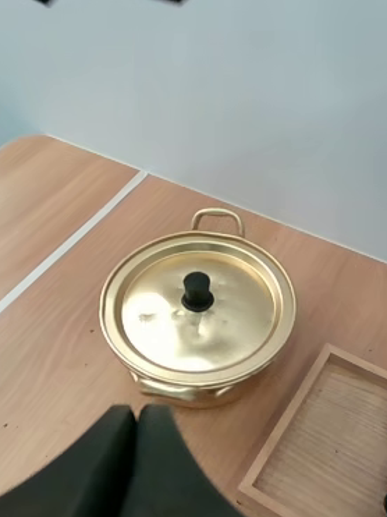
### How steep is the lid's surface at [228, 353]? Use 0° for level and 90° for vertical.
0 degrees

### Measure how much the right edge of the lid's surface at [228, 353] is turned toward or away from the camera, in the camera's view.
toward by 1 degree

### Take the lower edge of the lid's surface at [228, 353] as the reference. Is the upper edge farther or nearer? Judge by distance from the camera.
farther

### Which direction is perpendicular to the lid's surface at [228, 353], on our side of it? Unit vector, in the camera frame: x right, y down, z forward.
x=-0.06, y=-0.71, z=-0.71

